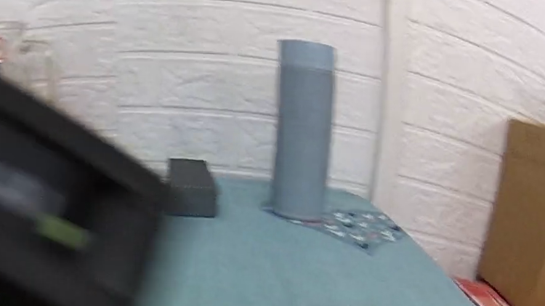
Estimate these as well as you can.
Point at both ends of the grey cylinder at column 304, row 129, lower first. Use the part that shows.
column 293, row 218 and column 310, row 41
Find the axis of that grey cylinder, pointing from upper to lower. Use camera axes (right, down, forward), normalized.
x=-0.13, y=0.98, z=0.13
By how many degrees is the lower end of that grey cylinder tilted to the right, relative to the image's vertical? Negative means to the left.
-6
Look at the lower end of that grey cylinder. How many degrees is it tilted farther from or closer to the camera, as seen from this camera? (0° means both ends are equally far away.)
4 degrees farther from the camera
